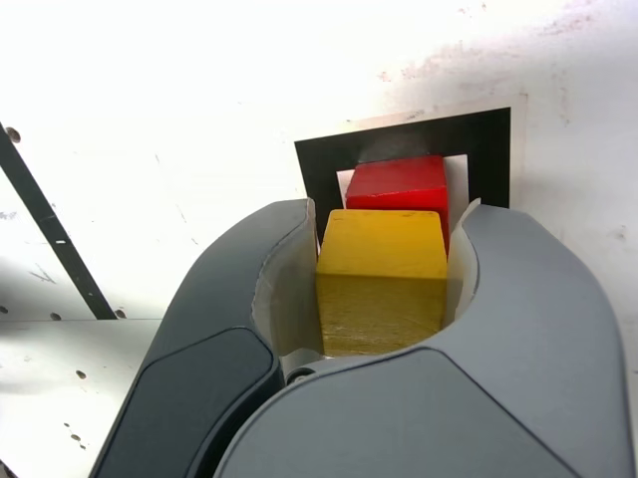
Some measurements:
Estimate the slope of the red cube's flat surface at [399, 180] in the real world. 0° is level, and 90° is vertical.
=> 90°
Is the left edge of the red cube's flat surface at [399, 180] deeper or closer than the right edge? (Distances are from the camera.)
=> deeper
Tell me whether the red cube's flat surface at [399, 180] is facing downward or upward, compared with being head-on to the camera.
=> up
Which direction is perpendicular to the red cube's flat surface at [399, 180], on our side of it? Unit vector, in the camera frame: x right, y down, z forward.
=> x=-0.19, y=-0.87, z=-0.46
